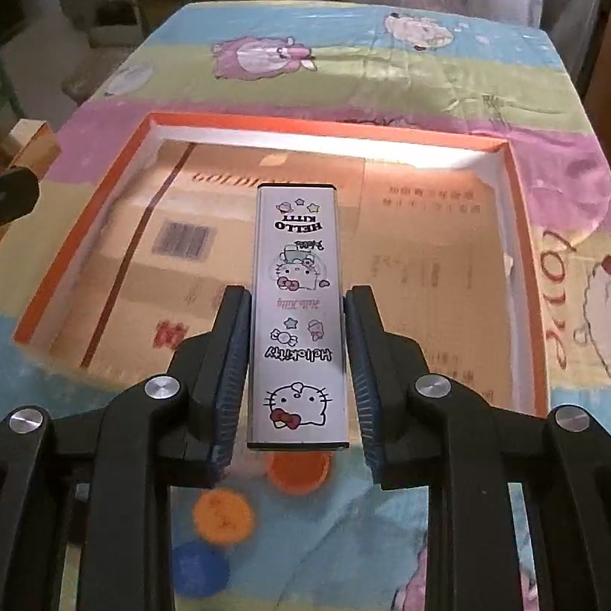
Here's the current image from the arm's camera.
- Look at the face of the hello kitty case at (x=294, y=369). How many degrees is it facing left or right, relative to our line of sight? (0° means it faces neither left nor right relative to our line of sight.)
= 1 degree right
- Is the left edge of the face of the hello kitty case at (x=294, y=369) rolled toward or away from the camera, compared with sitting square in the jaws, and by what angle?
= 2 degrees toward
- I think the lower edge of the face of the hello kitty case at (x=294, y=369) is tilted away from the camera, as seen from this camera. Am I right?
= No
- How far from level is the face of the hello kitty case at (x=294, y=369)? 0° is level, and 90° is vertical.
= 6 degrees
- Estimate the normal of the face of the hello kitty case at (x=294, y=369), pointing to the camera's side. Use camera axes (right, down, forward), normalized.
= x=0.04, y=-0.44, z=-0.90
